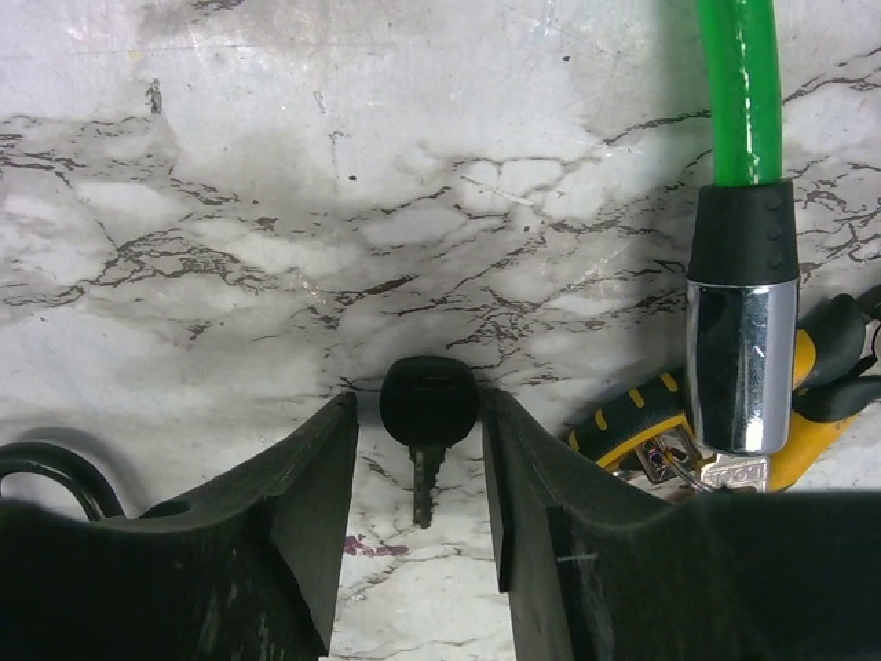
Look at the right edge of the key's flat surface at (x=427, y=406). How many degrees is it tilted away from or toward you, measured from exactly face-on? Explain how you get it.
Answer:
Normal (right, down, forward): x=0.01, y=0.34, z=-0.94
Result: Toward me by 1°.
